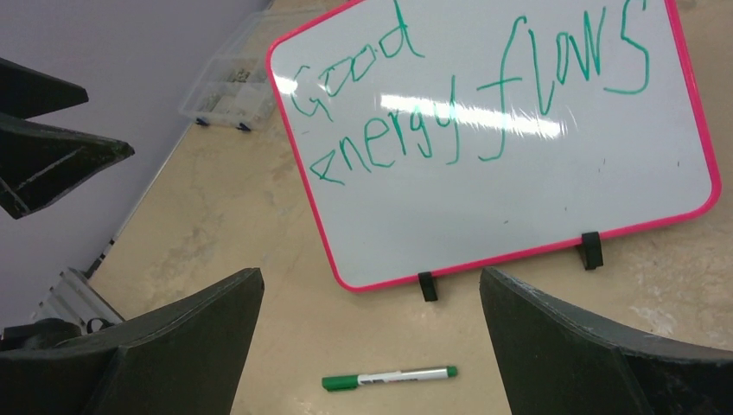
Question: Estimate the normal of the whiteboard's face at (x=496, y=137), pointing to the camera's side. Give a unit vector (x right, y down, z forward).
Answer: x=-0.32, y=0.14, z=-0.93

